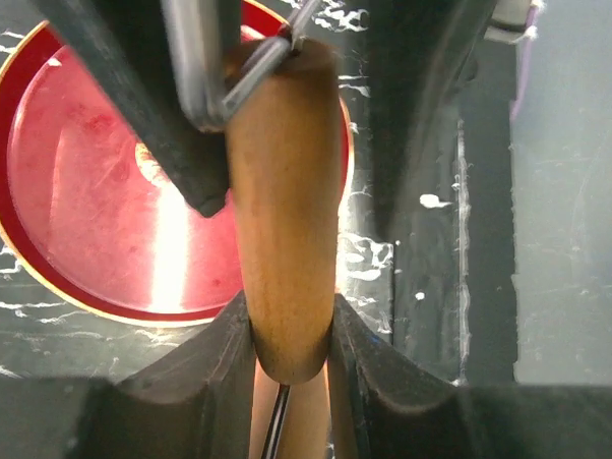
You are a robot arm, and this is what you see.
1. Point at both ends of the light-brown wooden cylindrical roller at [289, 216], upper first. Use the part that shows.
[287, 39] and [291, 384]
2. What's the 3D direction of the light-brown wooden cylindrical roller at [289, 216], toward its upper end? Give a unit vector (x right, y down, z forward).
x=0.01, y=-0.81, z=-0.59
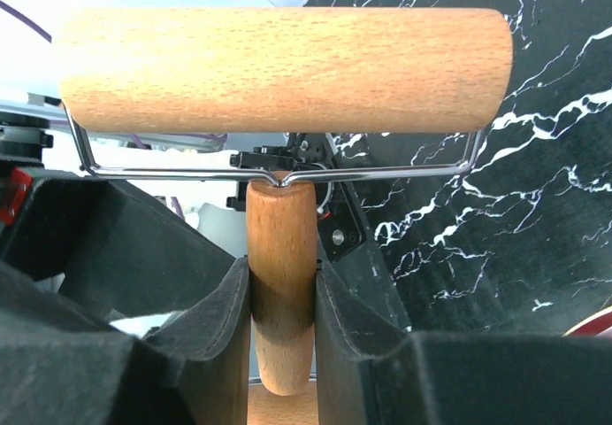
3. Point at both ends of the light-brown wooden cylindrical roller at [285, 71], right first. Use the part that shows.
[508, 78] and [56, 67]
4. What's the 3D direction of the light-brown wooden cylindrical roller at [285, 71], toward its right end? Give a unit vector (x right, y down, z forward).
x=1.00, y=0.02, z=0.05
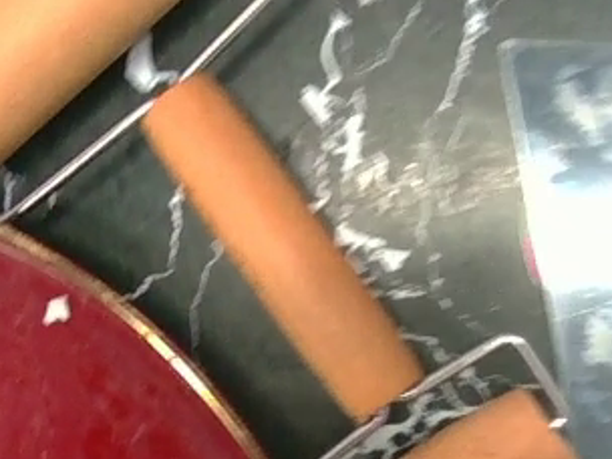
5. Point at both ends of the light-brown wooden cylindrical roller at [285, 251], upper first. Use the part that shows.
[169, 89] and [392, 400]
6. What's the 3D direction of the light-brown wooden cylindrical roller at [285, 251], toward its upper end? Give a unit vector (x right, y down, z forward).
x=-0.59, y=-0.79, z=0.16
